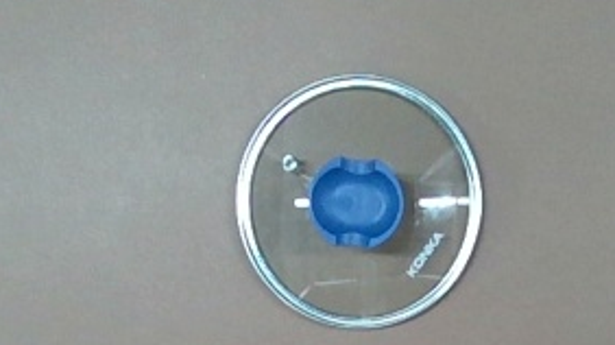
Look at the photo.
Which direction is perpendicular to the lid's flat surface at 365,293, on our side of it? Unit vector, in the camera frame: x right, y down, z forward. x=-0.12, y=-0.10, z=-0.99
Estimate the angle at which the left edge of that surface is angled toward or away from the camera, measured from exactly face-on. 3 degrees away
